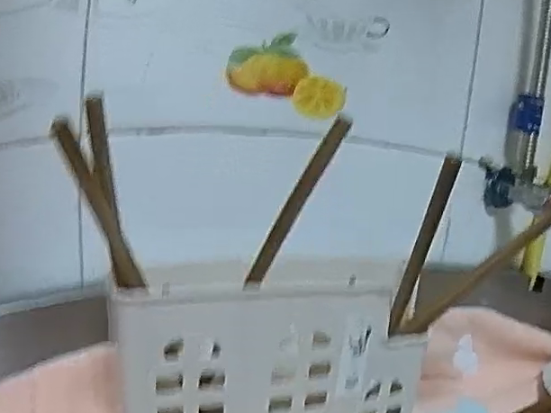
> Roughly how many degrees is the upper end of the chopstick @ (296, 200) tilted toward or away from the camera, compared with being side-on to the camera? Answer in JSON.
{"direction": "toward", "degrees": 21}
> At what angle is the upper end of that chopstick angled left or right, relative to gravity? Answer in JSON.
{"direction": "right", "degrees": 21}
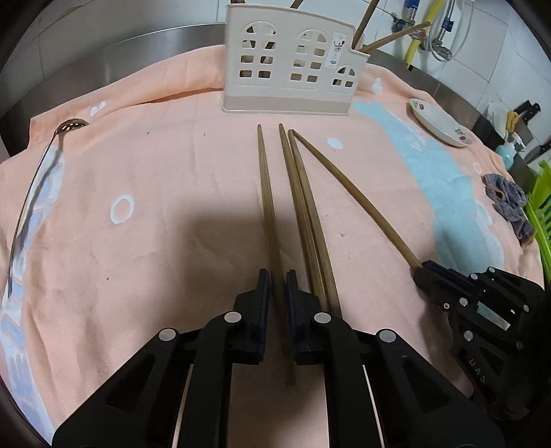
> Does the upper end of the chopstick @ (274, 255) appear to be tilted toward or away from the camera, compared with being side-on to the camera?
away
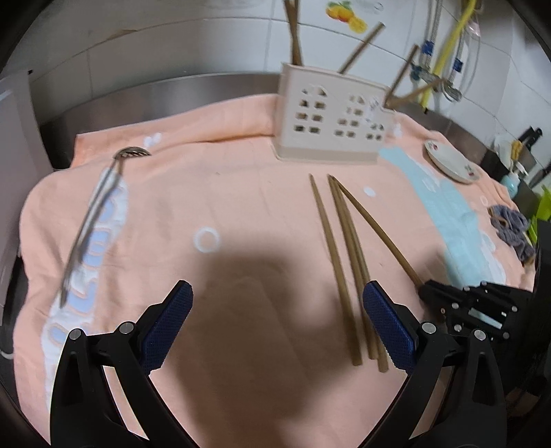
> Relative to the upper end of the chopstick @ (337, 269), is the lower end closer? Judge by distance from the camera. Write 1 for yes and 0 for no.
1
